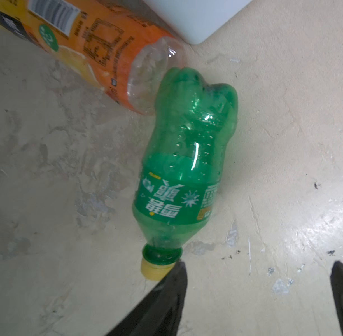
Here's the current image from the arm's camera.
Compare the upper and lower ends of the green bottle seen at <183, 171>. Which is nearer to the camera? The upper end
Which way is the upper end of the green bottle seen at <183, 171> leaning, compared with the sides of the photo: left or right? Right
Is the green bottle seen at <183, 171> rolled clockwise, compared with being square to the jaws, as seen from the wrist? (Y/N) Y
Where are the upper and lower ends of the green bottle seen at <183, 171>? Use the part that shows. <208, 75> and <154, 280>
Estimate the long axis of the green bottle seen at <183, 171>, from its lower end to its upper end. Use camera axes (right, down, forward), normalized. (0.20, -0.88, -0.43)
